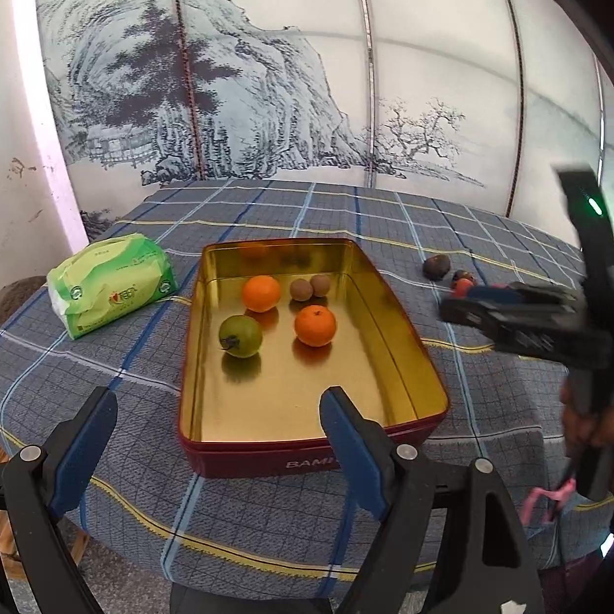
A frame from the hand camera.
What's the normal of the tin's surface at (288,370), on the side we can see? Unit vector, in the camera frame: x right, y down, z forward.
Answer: x=0.10, y=-0.77, z=-0.63
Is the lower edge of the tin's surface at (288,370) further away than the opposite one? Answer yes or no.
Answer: No
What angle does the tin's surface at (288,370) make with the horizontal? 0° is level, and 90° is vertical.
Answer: 1 degree
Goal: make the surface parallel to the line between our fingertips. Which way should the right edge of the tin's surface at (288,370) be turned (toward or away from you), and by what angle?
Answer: Turn it 6 degrees away from me
